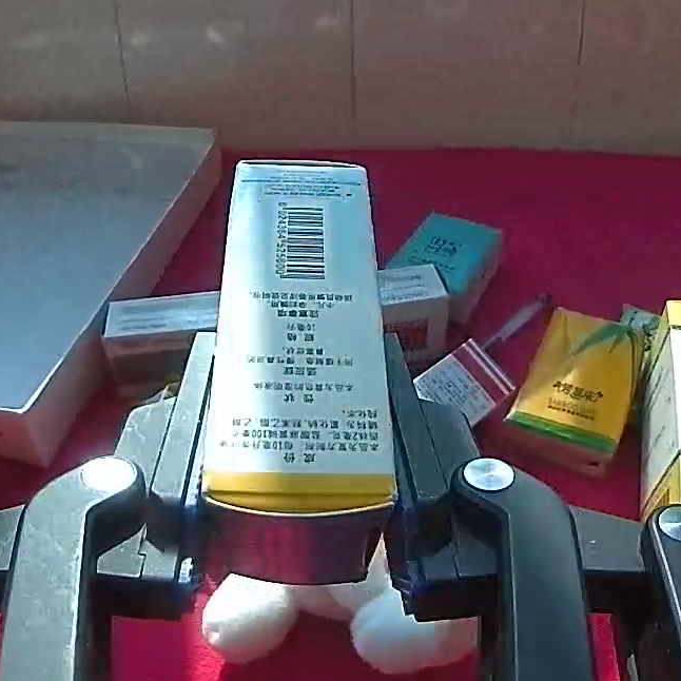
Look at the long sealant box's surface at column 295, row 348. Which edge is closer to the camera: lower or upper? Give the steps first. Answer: Normal (right, down, forward): (0.03, -0.61, -0.79)
Result: Lower.
